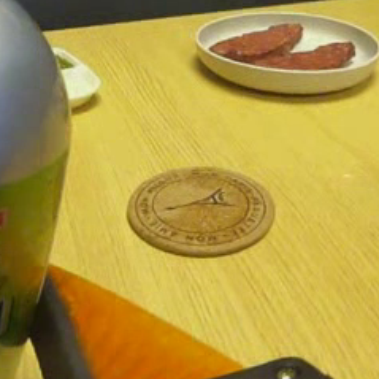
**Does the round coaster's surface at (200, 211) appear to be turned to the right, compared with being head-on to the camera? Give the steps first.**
Normal (right, down, forward): x=0.12, y=-0.80, z=-0.59
Result: Yes

